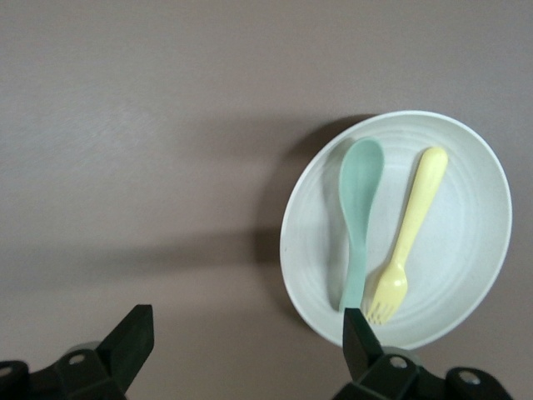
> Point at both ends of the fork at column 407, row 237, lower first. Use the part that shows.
column 378, row 325 and column 437, row 147
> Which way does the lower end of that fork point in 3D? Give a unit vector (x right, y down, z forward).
(-0.25, 0.96, 0.12)
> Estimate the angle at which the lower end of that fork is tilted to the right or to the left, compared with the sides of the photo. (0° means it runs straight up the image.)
To the left by 18°.
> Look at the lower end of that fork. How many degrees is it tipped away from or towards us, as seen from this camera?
Away from us by 7°.
